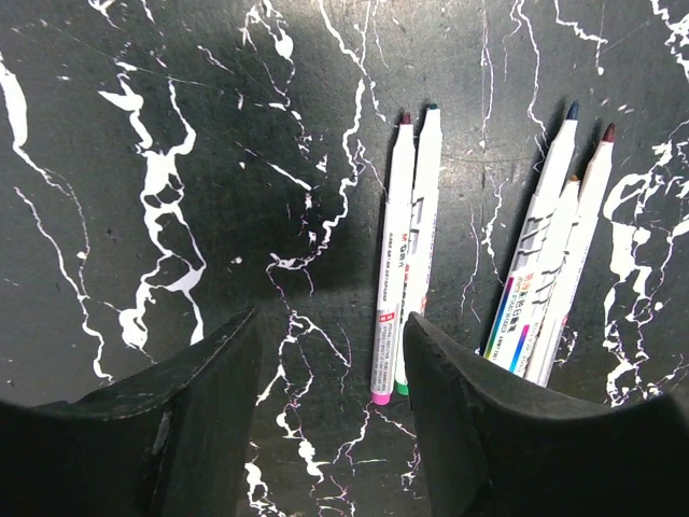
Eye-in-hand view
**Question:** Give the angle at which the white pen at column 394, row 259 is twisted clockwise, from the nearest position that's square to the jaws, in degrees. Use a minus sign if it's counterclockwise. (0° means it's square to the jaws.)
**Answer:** 2

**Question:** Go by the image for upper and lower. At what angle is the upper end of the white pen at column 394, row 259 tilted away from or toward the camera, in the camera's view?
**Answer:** toward by 24°

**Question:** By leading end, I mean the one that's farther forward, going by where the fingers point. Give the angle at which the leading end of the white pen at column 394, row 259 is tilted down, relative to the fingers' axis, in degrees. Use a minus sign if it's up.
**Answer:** -62

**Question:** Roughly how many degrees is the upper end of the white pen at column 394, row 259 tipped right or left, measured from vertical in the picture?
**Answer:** right by 5°

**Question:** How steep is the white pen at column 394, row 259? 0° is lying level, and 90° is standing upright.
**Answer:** 4°

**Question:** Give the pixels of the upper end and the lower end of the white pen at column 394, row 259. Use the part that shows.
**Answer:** column 407, row 113 and column 380, row 404

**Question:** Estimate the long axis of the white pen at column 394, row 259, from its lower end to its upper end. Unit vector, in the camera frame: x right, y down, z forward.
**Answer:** (0.04, -0.93, -0.37)

